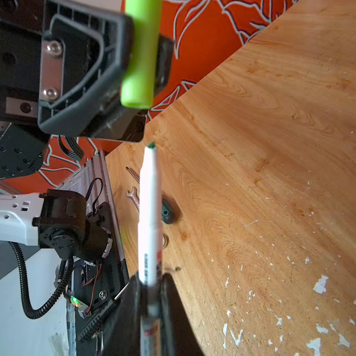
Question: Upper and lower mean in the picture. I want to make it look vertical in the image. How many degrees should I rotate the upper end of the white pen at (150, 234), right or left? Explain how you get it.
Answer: Ends: upper (151, 142); lower (149, 355)
Result: 0 deg.

